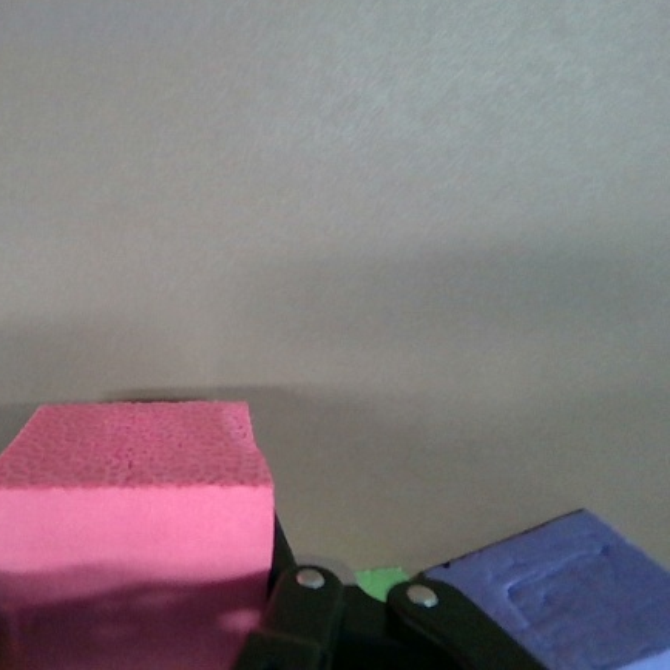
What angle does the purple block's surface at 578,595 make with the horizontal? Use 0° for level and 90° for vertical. 78 deg
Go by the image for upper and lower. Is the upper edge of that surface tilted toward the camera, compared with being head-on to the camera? Nope
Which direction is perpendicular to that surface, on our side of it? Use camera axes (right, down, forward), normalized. x=-0.18, y=-0.88, z=-0.44
